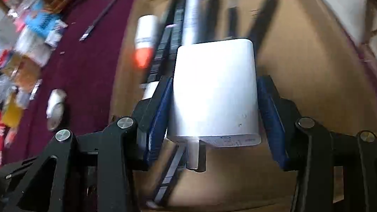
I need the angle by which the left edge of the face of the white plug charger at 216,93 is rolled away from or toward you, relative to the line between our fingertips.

away by 9°

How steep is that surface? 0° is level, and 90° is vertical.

21°

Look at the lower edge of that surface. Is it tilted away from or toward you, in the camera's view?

toward

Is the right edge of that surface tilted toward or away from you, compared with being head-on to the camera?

toward

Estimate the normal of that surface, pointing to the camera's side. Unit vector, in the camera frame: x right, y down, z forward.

[-0.25, -0.27, -0.93]

